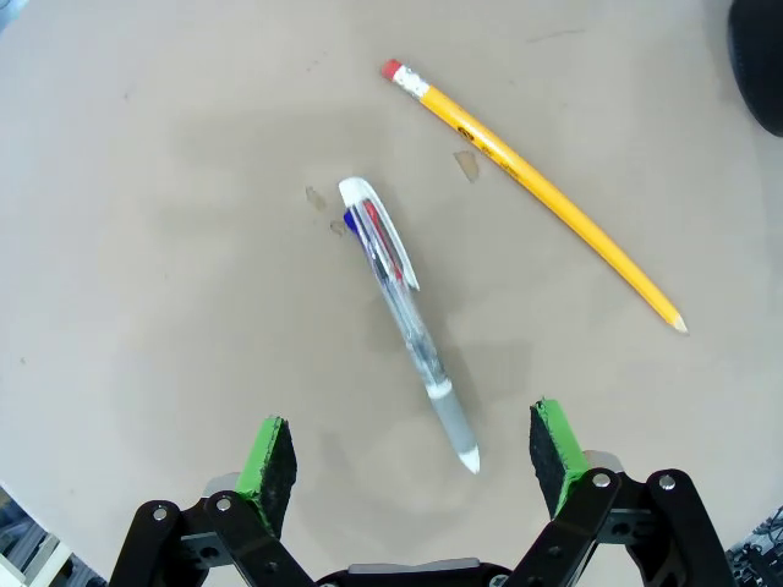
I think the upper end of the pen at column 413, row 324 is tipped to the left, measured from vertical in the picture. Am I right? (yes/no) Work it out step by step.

Ends: upper column 351, row 176; lower column 474, row 473
Result: yes

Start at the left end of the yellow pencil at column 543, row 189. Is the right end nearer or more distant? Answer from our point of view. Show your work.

Ends: right column 685, row 333; left column 384, row 65
Axis, left to right (right, down, forward): (0.81, 0.54, 0.23)
Result: more distant

